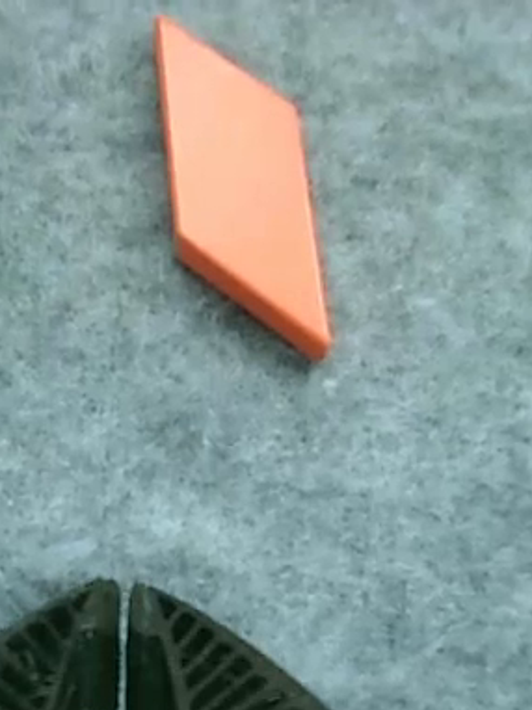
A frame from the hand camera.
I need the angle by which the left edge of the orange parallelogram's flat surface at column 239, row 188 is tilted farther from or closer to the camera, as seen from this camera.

5° closer to the camera.

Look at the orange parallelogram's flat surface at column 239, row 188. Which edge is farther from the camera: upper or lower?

The upper edge.

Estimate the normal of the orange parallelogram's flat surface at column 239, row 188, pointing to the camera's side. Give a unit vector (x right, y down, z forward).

x=0.11, y=-0.36, z=-0.93

